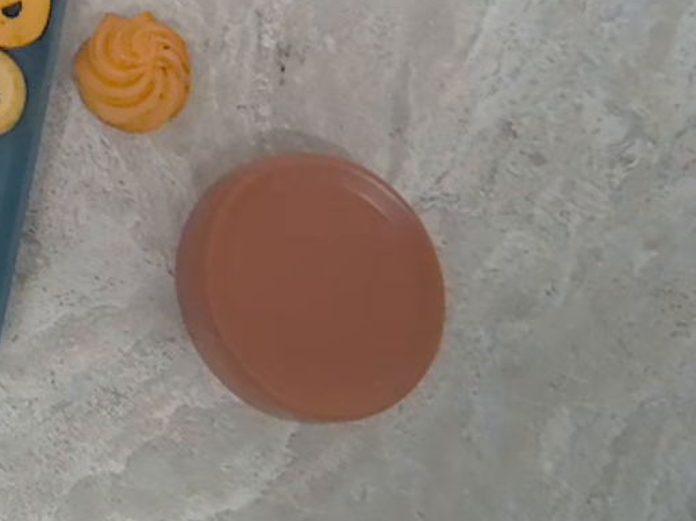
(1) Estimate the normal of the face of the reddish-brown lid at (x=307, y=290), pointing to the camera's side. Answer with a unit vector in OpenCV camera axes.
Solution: [0.47, -0.05, -0.88]
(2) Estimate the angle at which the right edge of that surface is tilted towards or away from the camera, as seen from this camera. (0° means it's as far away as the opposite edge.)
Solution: Away from the camera by 26°.
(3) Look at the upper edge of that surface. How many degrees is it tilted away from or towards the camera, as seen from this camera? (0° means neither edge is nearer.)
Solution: Away from the camera by 1°.
